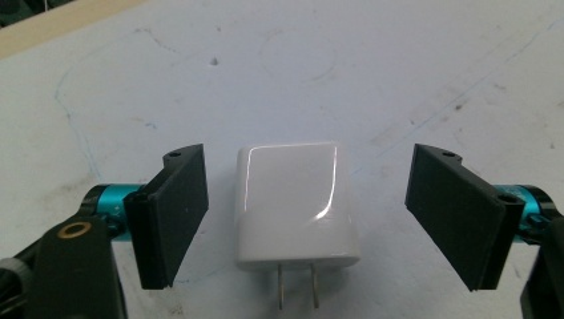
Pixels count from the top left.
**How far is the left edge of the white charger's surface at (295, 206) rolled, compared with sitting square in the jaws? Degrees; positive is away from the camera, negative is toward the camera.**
2

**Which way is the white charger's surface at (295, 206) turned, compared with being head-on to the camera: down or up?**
up

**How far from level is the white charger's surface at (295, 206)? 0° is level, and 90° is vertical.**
1°

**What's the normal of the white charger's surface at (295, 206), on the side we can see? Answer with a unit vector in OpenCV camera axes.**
[-0.03, -0.49, -0.87]

